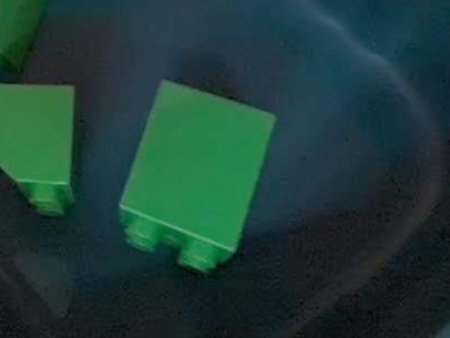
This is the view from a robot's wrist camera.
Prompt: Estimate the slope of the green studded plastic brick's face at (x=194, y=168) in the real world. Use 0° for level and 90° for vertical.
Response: 1°

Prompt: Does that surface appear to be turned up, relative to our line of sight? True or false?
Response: True

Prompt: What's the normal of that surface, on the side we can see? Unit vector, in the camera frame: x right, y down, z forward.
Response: x=0.13, y=-0.24, z=-0.96

